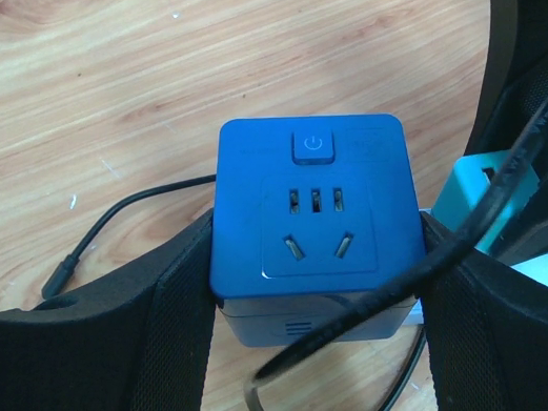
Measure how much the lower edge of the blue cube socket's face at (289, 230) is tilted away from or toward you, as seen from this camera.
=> Toward by 25 degrees
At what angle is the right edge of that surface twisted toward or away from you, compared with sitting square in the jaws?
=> Away by 1 degree
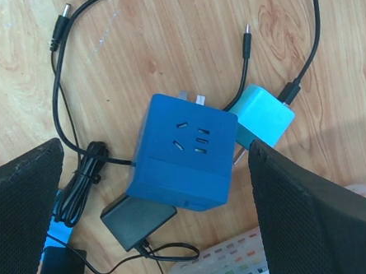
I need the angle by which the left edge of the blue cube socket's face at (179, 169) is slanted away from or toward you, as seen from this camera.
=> Toward by 14 degrees
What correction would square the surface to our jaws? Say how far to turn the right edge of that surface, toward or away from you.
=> Turn it toward me by 13 degrees
